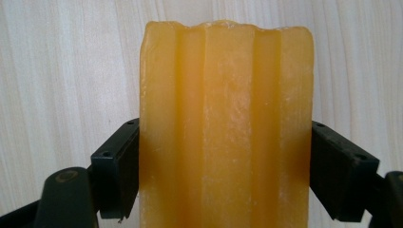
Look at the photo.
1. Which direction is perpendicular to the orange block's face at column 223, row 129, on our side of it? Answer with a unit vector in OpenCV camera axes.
[-0.01, 0.02, -1.00]
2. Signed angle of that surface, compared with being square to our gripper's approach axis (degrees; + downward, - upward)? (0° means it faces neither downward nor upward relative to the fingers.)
-17
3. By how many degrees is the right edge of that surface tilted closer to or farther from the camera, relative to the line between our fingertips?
closer by 1 deg
